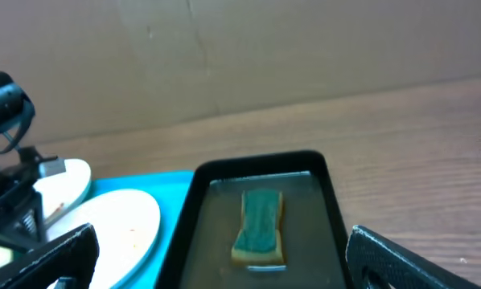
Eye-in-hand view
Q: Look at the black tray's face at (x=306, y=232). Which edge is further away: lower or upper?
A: upper
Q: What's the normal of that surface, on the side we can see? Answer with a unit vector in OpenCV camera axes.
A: x=-0.20, y=-0.83, z=-0.52
